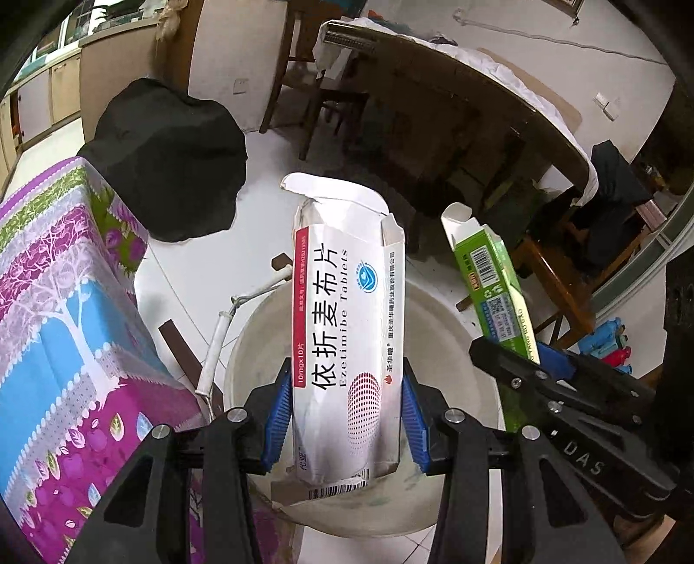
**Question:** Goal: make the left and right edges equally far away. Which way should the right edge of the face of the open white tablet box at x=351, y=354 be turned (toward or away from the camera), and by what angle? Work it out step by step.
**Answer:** Normal (right, down, forward): x=0.60, y=-0.20, z=-0.77
Result: Turn it toward the camera by 38°

